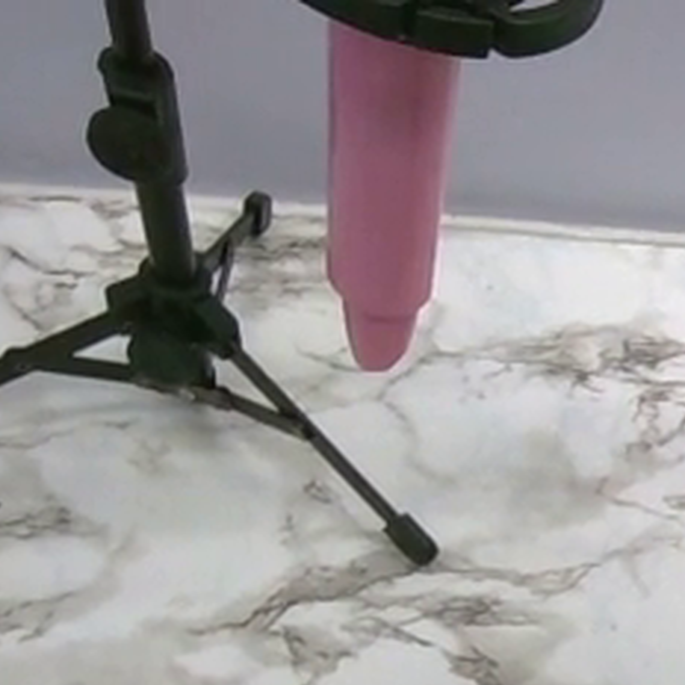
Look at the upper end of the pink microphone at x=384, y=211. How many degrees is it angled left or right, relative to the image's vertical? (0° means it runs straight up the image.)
4 degrees right
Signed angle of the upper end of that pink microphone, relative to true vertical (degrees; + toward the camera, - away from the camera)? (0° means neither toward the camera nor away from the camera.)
0
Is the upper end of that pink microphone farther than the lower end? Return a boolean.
False
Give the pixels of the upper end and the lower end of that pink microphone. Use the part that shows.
x=397, y=39 and x=372, y=369
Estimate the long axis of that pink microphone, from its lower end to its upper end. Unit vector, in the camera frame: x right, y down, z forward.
[0.07, -0.67, -0.74]
